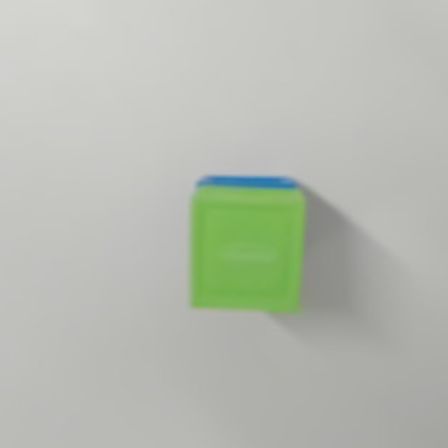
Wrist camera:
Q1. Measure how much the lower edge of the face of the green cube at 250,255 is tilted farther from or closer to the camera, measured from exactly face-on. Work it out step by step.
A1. Normal (right, down, forward): (0.00, 0.14, -0.99)
Result: farther by 10 deg

